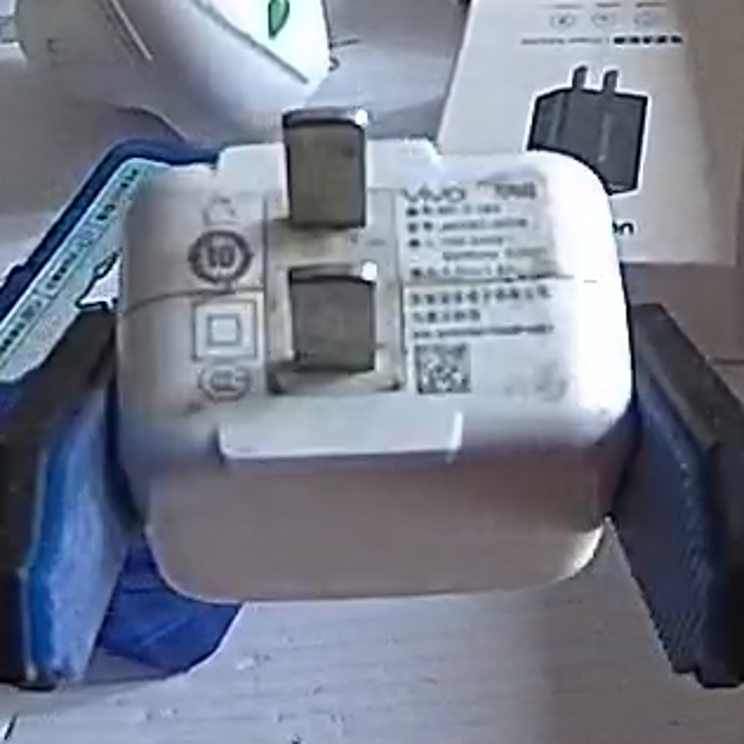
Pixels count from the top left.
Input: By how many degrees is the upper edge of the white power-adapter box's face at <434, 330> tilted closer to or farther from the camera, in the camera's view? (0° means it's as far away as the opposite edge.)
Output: Farther by 25°.
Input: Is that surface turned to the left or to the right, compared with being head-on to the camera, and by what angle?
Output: Left by 4°.
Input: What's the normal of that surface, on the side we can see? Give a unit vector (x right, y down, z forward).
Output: x=-0.09, y=-0.41, z=-0.91
